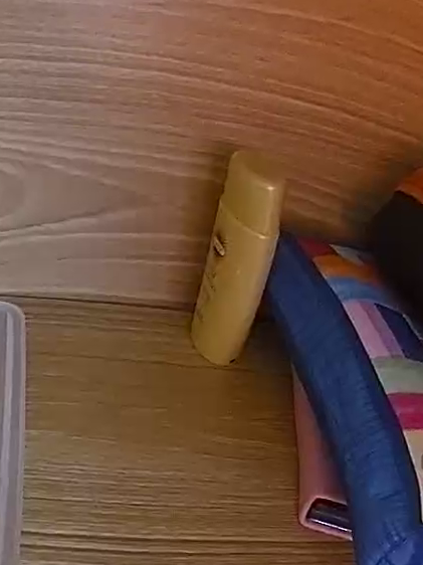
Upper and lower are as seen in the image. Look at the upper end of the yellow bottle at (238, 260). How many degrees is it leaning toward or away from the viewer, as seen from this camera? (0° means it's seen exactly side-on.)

26 deg toward

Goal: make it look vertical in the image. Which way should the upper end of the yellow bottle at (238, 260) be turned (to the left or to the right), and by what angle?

turn it 15 deg left

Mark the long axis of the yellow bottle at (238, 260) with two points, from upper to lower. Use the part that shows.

(263, 156) and (207, 362)

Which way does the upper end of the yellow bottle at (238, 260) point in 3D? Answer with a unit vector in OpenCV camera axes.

[0.26, -0.84, -0.47]

